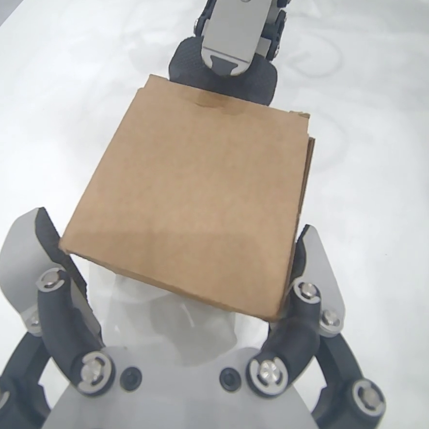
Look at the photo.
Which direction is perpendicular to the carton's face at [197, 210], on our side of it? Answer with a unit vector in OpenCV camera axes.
(0.17, -0.34, -0.93)
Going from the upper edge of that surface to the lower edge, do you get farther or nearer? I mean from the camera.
nearer
